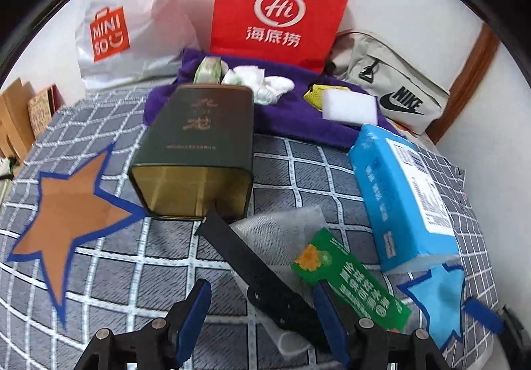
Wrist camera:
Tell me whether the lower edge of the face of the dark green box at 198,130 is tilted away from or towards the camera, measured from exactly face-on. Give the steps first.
Normal (right, down, forward): [0.19, -0.62, -0.76]
Result: Towards the camera.
